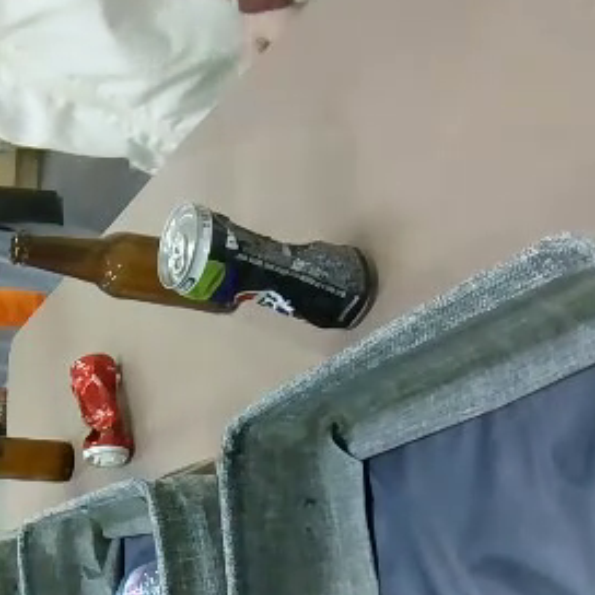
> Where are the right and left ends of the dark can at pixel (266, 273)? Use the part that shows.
(374, 301) and (158, 247)
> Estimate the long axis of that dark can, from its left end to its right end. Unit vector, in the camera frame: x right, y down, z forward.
x=0.85, y=0.21, z=0.49
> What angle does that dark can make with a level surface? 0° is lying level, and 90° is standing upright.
85°
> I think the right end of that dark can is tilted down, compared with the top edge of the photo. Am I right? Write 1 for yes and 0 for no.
1
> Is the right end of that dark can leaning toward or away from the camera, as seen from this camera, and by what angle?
27° away
